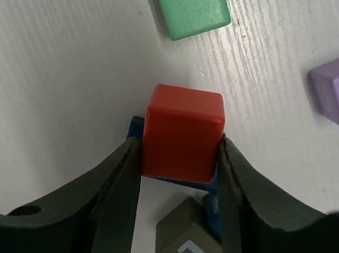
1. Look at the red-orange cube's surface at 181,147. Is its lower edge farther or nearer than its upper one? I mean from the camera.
farther
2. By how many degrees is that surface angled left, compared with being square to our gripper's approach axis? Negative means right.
3
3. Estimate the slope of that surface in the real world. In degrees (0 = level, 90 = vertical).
9°
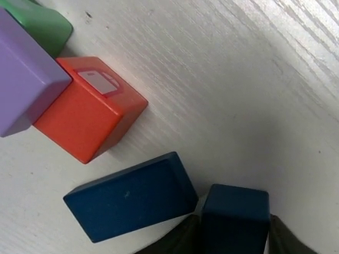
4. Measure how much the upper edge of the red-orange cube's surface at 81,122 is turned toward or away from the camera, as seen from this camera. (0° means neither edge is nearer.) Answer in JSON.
{"direction": "toward", "degrees": 16}
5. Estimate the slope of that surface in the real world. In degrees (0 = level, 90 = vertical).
1°
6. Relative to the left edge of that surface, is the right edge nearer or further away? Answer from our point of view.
nearer
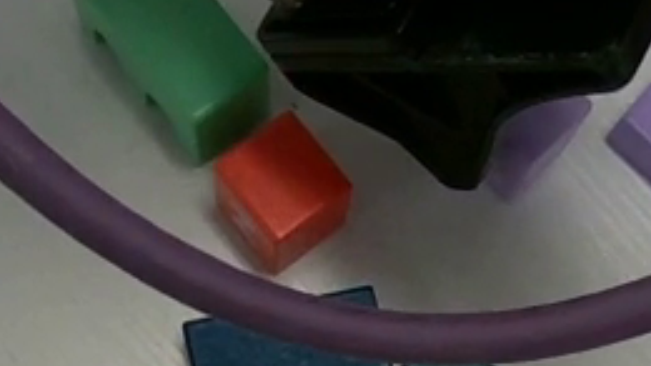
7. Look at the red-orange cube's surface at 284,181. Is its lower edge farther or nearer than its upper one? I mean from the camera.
nearer
